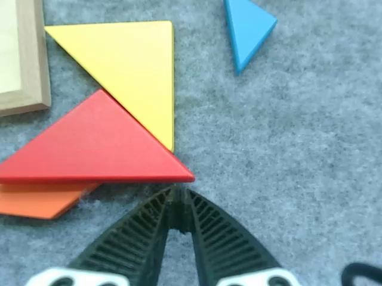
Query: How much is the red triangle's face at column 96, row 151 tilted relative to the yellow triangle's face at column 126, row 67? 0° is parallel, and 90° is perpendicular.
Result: 11°
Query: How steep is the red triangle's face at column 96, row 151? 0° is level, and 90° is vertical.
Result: 11°
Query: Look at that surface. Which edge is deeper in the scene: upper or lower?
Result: upper
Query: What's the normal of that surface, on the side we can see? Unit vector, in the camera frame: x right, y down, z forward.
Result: (-0.06, -0.33, -0.94)
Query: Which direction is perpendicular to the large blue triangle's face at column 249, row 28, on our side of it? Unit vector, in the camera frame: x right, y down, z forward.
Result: (-0.07, -0.13, -0.99)
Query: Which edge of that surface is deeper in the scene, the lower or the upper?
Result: upper
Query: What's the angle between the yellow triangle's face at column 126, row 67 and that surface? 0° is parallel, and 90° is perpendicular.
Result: 1°
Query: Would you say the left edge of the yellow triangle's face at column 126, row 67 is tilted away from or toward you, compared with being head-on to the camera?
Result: away
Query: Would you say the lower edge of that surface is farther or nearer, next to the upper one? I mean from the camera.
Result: nearer
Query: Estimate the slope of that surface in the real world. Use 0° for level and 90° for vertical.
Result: 1°
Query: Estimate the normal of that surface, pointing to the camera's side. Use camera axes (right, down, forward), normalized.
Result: (-0.08, -0.14, -0.99)
